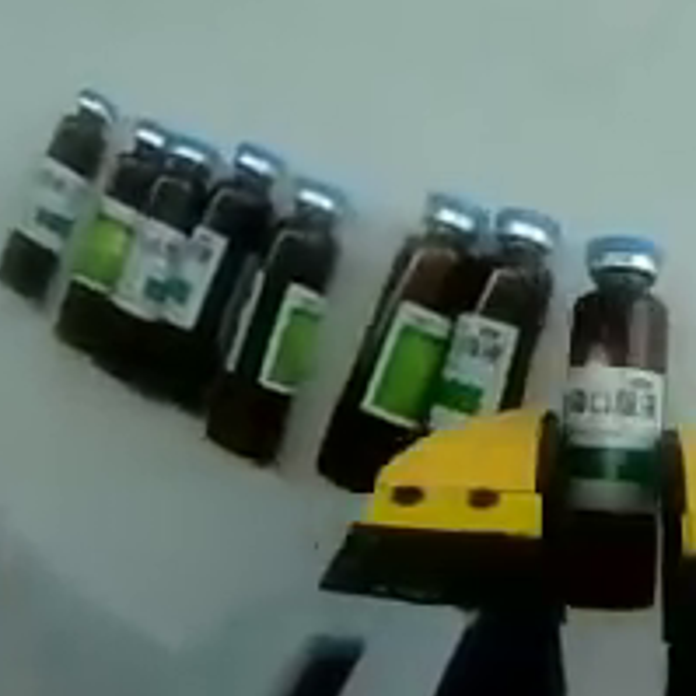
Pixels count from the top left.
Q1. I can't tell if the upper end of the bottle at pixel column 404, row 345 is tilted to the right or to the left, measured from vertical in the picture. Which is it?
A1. Right.

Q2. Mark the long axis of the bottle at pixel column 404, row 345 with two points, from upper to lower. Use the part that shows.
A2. column 468, row 203 and column 344, row 488

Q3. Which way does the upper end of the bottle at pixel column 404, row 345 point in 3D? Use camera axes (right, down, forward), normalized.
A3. [0.42, -0.91, -0.03]

